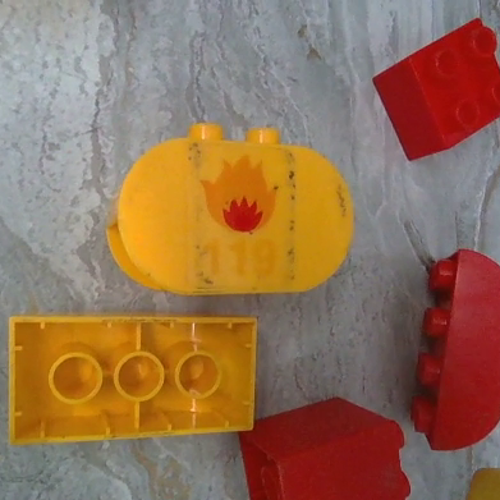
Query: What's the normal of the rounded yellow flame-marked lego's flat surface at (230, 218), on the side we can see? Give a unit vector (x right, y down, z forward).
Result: (0.36, -0.04, -0.93)
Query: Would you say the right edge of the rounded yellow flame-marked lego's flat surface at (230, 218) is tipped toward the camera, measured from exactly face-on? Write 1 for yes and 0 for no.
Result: 0
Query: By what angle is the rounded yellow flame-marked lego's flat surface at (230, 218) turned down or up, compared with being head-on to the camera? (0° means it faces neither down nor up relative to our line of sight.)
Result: up by 6 deg
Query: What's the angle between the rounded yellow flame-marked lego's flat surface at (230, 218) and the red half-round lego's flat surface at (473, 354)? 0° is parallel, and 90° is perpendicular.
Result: 30 deg
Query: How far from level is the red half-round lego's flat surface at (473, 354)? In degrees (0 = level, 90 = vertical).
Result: 30 deg
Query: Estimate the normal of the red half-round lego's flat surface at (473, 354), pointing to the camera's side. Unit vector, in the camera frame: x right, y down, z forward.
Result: (-0.14, -0.09, -0.99)
